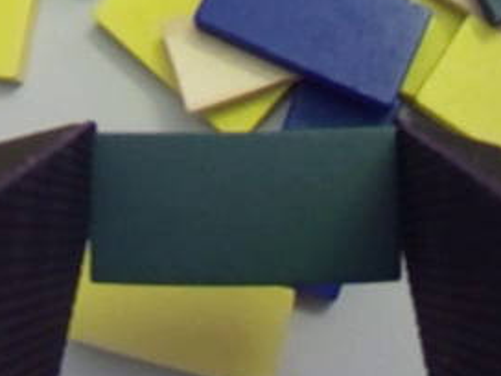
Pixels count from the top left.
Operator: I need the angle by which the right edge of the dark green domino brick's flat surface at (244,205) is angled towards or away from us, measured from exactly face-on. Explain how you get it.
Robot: Normal (right, down, forward): x=-0.04, y=0.08, z=-1.00
Result: 3° towards.
